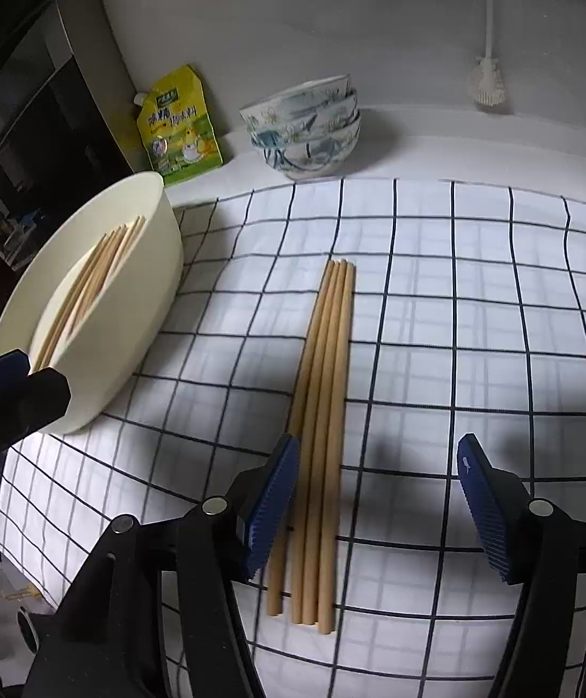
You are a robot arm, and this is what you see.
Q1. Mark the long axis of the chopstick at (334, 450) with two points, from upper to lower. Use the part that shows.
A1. (351, 263) and (325, 634)

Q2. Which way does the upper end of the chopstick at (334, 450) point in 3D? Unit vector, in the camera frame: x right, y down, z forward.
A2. (0.15, -0.87, 0.46)

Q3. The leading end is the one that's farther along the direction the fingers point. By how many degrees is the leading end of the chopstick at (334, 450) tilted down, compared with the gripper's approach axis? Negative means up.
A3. -49

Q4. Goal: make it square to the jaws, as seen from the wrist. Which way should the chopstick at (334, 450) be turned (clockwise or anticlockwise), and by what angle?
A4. Turn it 2 degrees anticlockwise.

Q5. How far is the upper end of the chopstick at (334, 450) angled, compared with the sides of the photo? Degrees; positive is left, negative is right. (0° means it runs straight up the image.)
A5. -4

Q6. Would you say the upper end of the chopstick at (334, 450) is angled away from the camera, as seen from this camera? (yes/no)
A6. Yes.

